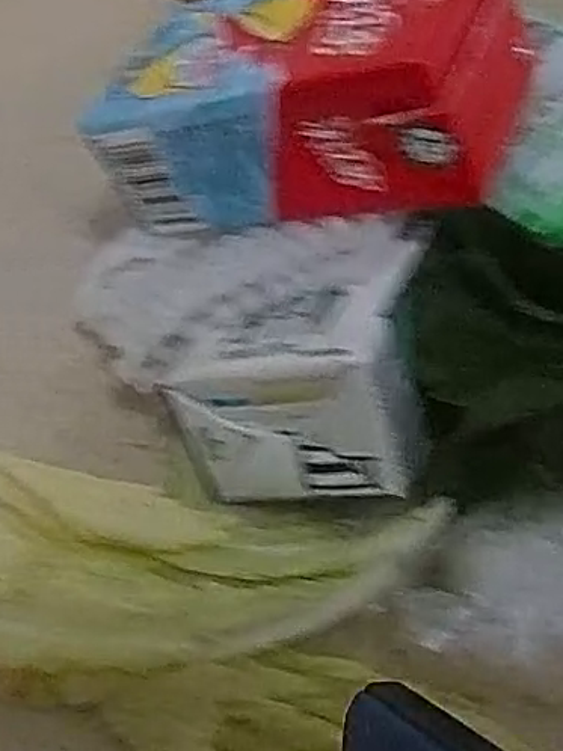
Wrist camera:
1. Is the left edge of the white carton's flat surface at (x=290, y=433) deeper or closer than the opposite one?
Deeper
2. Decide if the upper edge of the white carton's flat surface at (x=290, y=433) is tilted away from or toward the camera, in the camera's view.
Toward
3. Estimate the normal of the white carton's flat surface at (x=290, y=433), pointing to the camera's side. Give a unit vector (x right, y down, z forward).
[-0.37, 0.50, -0.79]
